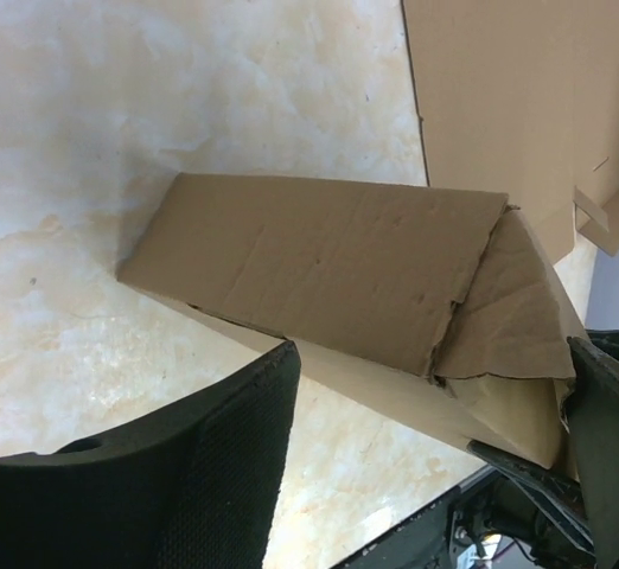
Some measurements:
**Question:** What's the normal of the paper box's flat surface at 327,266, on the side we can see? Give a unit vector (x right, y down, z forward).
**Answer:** [-0.63, -0.42, -0.66]

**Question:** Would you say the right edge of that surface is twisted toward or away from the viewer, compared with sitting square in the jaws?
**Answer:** Toward

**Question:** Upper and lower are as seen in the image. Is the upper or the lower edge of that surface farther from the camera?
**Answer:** Upper

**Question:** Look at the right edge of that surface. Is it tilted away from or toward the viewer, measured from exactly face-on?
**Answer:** Toward

